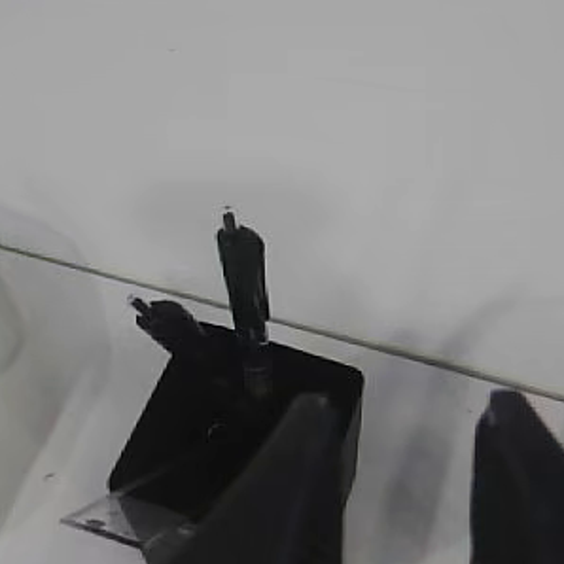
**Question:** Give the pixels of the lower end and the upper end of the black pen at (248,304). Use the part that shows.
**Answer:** (261,400) and (235,209)

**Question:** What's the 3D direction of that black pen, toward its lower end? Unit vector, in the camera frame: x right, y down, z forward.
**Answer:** (0.08, 0.74, 0.67)

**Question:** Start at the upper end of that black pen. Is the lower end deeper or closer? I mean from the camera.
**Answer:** deeper

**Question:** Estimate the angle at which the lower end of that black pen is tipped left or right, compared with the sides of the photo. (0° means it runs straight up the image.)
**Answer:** 8 degrees right

